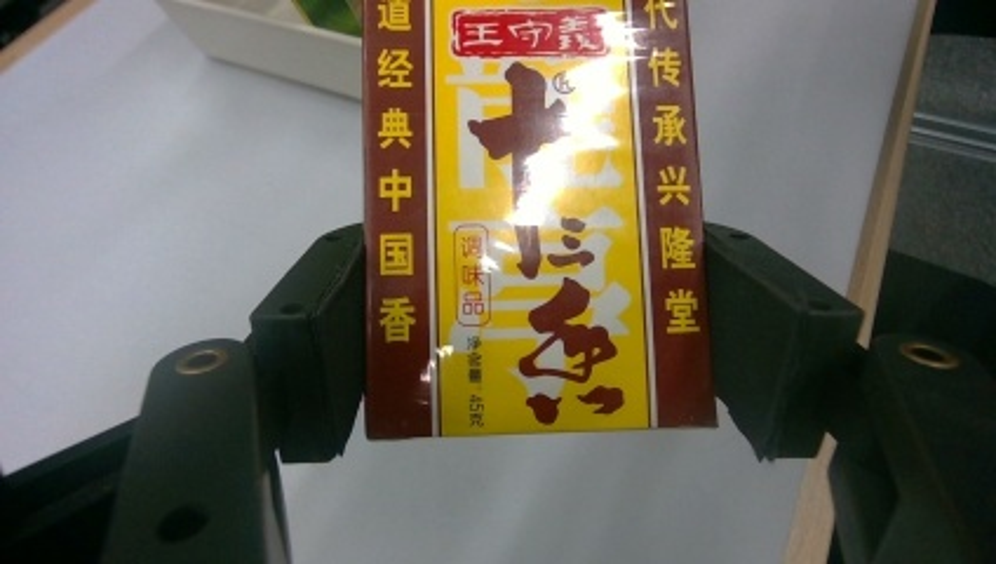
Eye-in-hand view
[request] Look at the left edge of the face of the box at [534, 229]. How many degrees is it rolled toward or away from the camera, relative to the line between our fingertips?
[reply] 2° toward the camera.
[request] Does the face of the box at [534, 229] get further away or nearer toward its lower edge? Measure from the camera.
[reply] Nearer.
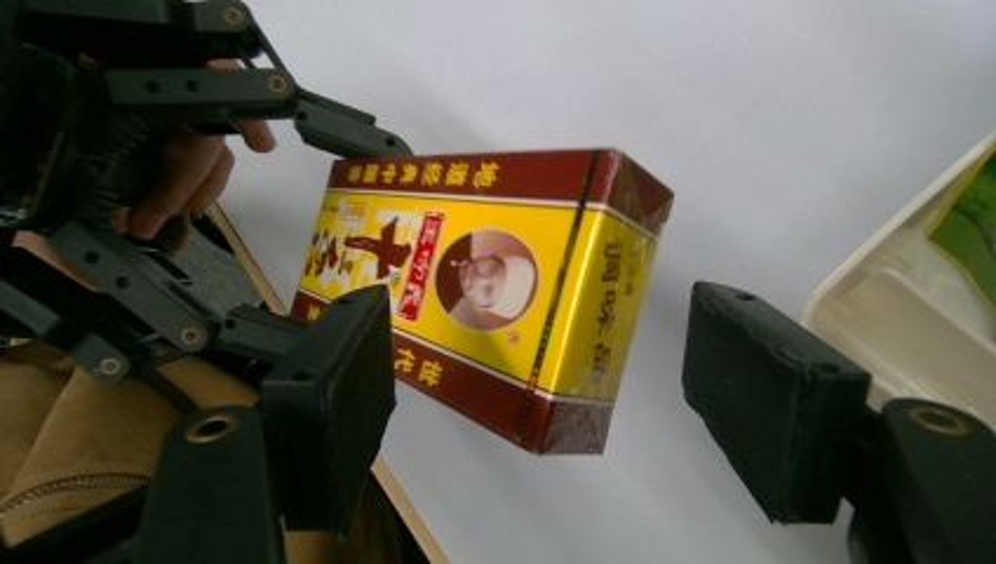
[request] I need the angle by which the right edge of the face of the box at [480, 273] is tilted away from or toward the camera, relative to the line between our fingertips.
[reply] 43° toward the camera.
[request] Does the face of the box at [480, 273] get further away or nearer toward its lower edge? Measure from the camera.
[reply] Nearer.
